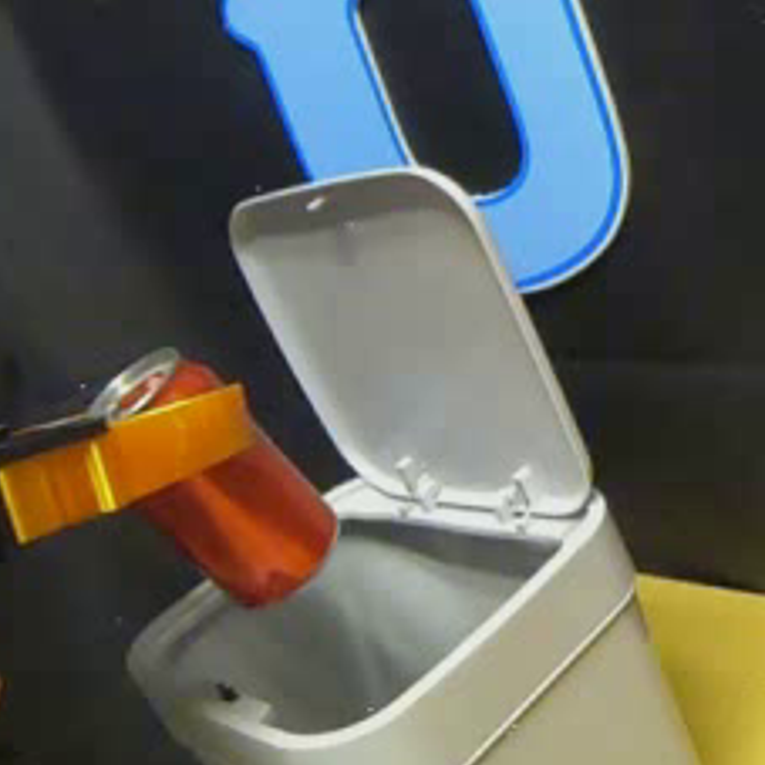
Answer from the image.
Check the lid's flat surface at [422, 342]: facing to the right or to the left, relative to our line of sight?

Left.

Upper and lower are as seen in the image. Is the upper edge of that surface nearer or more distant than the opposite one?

Nearer.

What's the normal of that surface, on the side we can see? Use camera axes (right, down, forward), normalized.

[-0.71, 0.51, -0.49]

